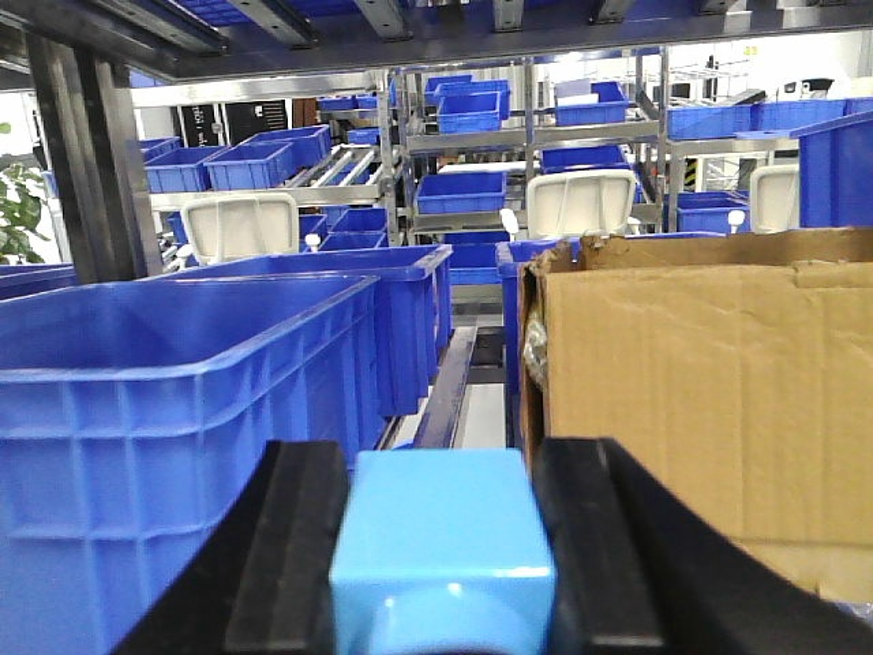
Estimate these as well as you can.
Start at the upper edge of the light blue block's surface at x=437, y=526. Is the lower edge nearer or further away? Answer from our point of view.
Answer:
Nearer.
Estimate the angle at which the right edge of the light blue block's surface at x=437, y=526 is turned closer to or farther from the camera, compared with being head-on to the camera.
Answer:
Farther by 2 deg.
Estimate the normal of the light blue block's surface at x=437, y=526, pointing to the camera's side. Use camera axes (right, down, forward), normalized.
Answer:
[0.02, -0.94, -0.34]
